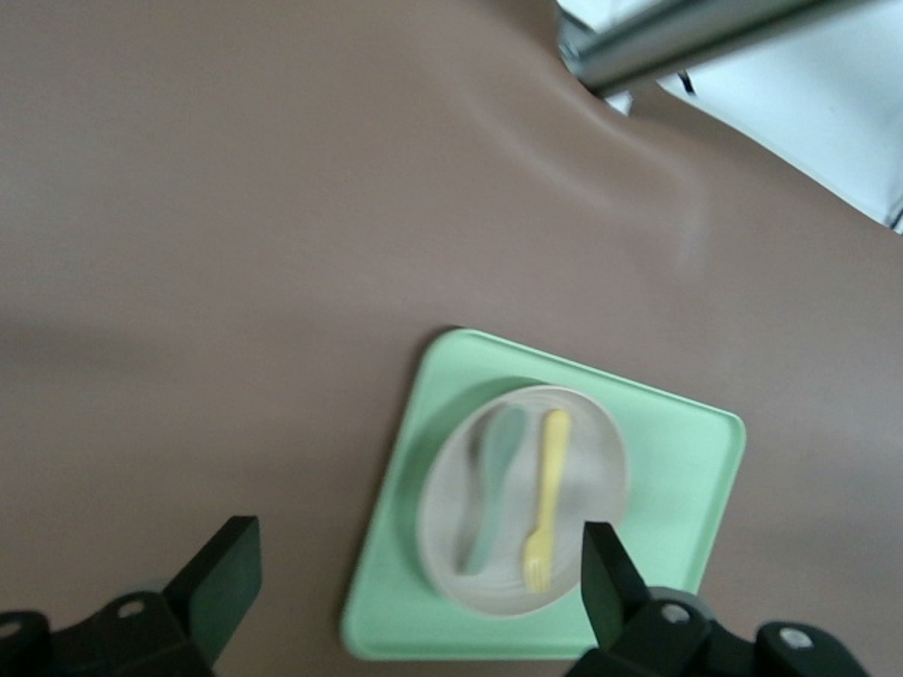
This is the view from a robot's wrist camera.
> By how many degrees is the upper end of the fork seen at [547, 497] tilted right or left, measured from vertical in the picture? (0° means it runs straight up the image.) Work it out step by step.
Ends: upper [560, 409]; lower [533, 592]
Result: right by 8°
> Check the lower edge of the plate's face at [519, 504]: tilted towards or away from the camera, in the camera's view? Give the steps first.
Normal (right, down, forward): [0.39, 0.13, -0.91]
Result: away from the camera
